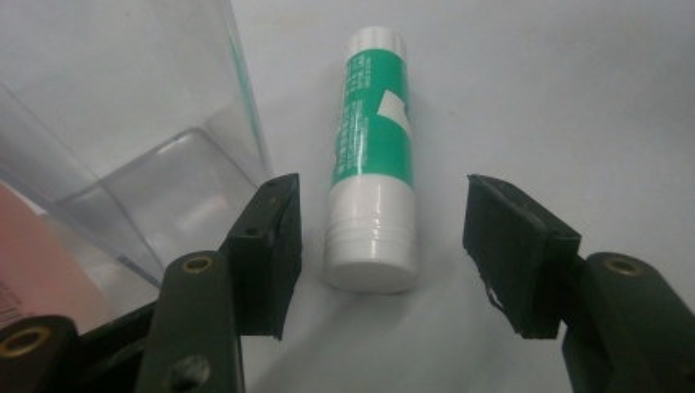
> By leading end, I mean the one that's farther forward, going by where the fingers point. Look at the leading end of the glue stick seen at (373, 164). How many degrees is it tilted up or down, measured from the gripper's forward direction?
up by 41 deg
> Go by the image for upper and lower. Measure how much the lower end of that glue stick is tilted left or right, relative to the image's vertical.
left by 2 deg
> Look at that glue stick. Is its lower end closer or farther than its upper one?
closer
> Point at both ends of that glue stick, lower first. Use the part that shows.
(368, 292) and (378, 28)
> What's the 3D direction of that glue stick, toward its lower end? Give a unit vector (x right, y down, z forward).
(-0.07, 0.85, -0.52)
